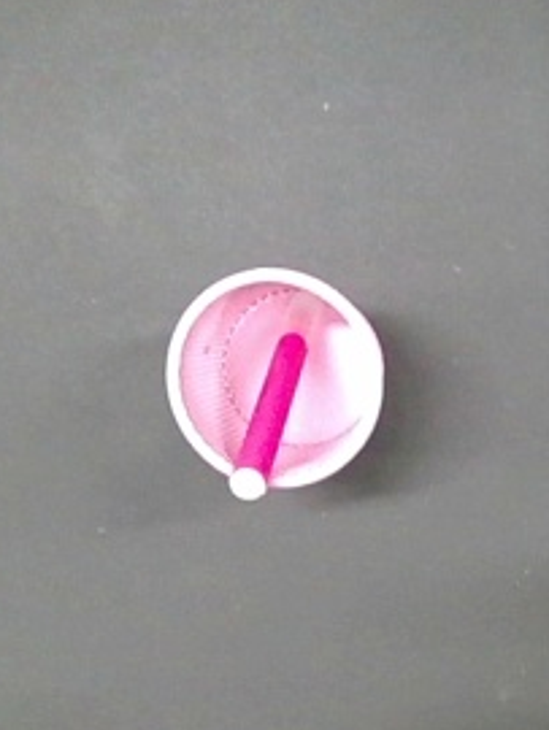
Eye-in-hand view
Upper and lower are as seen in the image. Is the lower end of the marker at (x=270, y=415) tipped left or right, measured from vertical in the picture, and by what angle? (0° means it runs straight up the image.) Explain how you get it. Ends: lower (x=244, y=496); upper (x=296, y=334)
Result: 18° left
